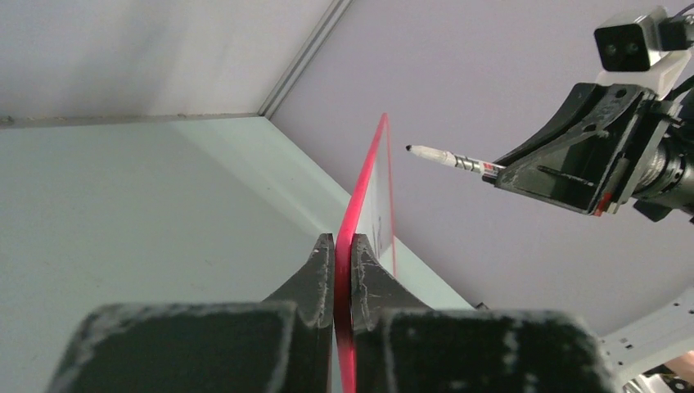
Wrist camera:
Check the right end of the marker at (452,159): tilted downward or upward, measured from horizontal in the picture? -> Downward.
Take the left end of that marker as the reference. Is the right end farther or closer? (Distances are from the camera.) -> Farther.
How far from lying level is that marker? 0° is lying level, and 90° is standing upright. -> 20°.
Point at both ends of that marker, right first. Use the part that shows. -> (502,173) and (406,147)
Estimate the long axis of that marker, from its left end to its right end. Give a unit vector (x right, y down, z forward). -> (0.94, 0.19, 0.28)
